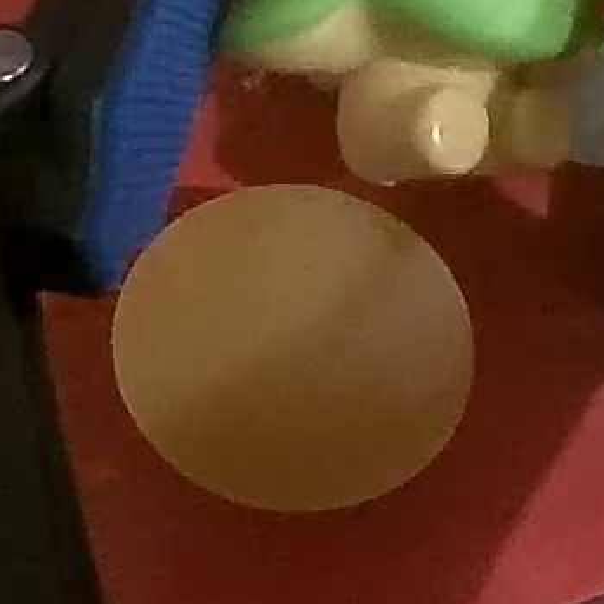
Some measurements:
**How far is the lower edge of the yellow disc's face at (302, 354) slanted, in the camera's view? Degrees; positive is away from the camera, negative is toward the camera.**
5

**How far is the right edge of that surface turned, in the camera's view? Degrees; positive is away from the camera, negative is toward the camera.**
-2

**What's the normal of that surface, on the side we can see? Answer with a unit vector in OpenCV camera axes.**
(-0.03, 0.03, -1.00)

